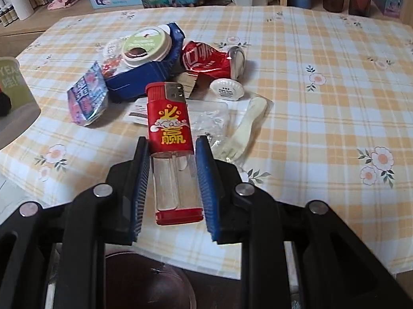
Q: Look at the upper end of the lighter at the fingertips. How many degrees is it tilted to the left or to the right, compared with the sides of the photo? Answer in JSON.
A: {"direction": "left", "degrees": 7}
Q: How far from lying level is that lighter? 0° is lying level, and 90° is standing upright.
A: 12°
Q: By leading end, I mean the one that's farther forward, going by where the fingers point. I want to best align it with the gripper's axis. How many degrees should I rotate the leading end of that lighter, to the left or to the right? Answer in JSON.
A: {"turn": "right", "degrees": 7}
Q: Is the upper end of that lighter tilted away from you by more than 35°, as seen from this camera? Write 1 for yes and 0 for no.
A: 0
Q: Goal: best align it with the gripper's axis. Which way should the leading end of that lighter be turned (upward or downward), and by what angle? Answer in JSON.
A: {"turn": "down", "degrees": 36}
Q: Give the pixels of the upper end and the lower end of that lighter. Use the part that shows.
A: (164, 81) and (180, 224)
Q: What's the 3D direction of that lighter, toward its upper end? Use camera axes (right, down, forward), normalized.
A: (-0.17, -0.92, 0.36)
